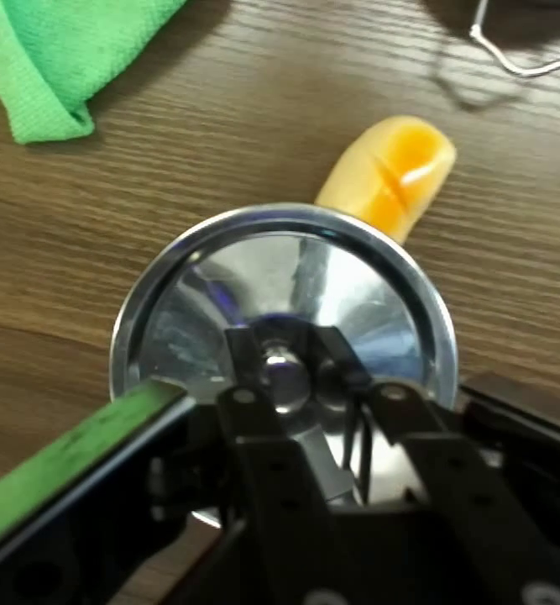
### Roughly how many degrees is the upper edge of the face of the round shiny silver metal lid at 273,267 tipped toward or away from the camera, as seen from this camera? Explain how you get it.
Normal (right, down, forward): [0.08, 0.19, -0.98]
Result: 8° toward.

